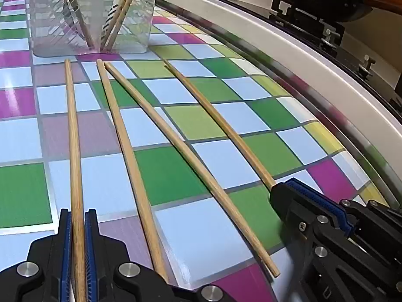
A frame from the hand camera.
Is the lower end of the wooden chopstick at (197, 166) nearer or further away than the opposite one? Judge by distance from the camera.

nearer

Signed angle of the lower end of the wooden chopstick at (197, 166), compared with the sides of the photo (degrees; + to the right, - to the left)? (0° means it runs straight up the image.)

39

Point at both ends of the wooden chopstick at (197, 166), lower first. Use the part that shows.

(276, 277) and (105, 63)

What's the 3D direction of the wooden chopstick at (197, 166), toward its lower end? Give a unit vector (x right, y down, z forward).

(0.59, 0.65, -0.48)

